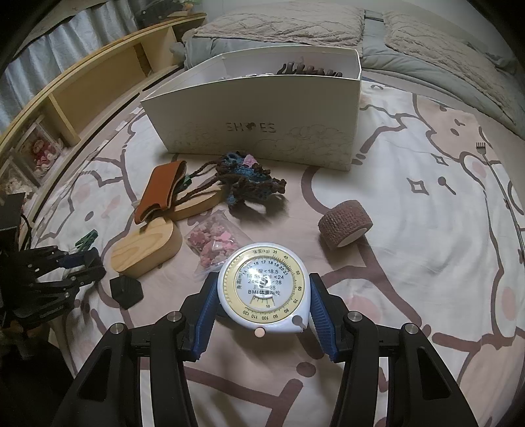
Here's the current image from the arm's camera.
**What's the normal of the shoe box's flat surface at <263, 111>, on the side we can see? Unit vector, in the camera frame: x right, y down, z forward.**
(-0.35, 0.80, -0.50)

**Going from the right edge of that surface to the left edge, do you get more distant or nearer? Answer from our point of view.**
More distant

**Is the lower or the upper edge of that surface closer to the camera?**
Upper

